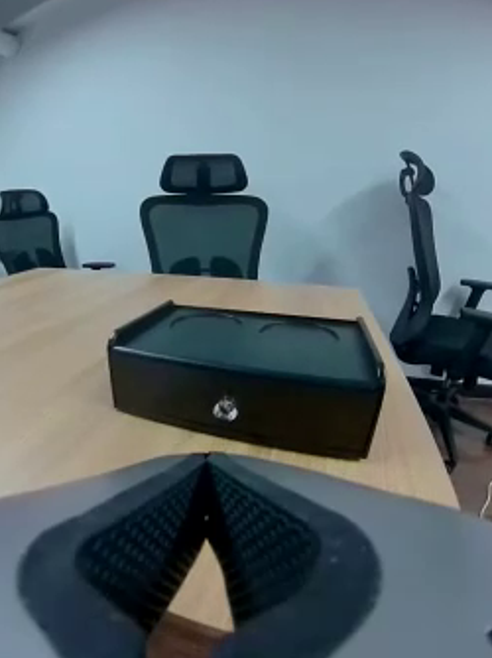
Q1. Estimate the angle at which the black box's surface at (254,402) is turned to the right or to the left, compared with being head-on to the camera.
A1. 11 degrees left.

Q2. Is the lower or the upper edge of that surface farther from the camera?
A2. Lower.

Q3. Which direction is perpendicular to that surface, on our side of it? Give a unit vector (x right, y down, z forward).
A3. x=-0.19, y=0.29, z=-0.94

